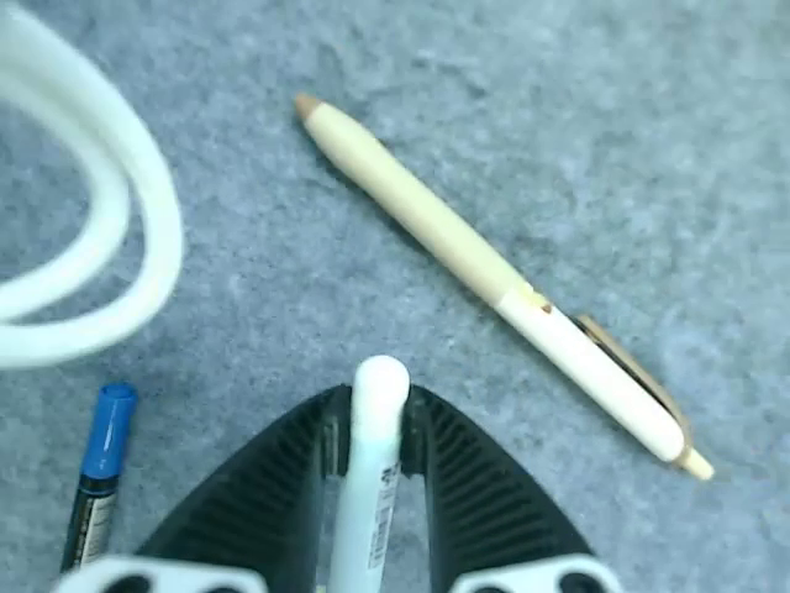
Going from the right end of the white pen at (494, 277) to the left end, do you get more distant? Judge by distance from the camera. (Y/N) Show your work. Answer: Ends: left (294, 99); right (714, 473)
Axis, right to left (right, down, forward): x=-0.75, y=-0.64, z=-0.13
Result: N
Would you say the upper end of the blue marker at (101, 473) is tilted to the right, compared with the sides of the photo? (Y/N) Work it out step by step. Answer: Ends: upper (121, 384); lower (79, 572)
Result: Y
